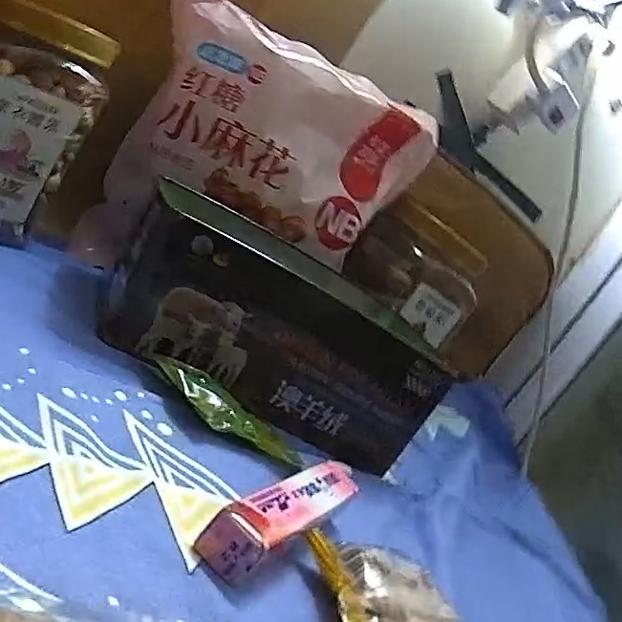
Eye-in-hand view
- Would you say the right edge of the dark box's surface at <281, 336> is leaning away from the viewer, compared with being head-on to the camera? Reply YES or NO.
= YES
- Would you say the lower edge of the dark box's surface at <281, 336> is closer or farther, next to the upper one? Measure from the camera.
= farther
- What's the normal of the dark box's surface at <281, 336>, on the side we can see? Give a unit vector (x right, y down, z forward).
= [0.25, 0.34, -0.91]
